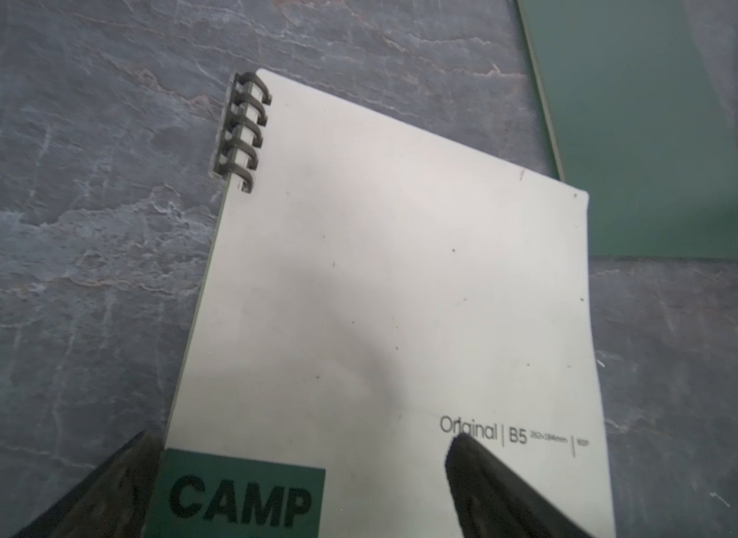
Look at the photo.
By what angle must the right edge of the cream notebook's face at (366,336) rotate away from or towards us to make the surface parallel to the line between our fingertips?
turn it towards us by 15°
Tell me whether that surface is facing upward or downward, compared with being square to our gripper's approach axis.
upward
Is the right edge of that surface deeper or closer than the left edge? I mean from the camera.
deeper
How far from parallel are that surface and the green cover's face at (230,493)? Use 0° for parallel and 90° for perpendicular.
4°
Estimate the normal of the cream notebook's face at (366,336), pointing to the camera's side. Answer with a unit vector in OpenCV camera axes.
[0.44, -0.23, -0.87]
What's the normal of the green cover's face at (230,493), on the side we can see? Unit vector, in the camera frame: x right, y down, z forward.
[0.39, -0.29, -0.88]
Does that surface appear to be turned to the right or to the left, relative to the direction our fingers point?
to the right
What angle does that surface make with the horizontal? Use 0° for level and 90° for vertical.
5°
